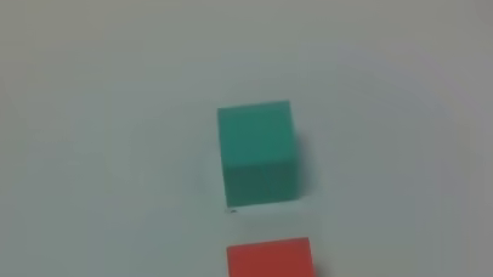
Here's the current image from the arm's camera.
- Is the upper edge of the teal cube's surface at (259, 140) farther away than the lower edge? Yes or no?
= yes
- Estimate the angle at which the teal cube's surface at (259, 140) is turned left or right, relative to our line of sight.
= 3 deg left
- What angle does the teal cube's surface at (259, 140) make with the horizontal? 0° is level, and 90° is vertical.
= 4 deg
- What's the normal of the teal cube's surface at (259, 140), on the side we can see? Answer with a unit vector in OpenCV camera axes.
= (-0.06, -0.59, -0.80)
